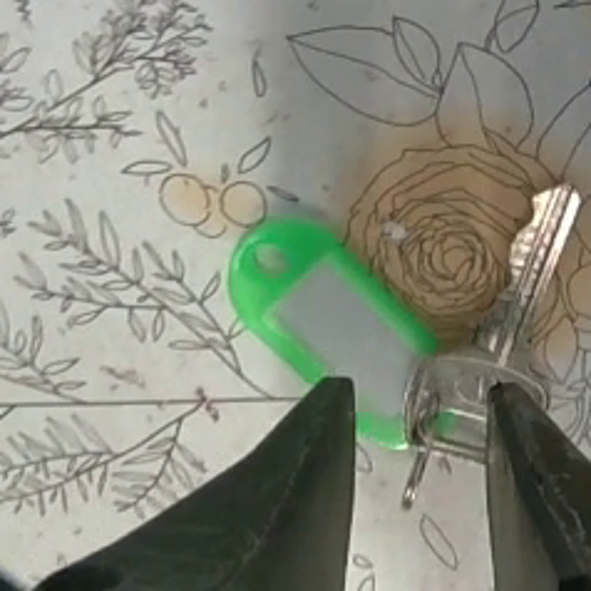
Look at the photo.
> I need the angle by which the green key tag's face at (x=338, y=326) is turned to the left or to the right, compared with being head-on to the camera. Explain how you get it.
Normal (right, down, forward): (-0.25, 0.37, -0.90)
Result: left by 13 deg
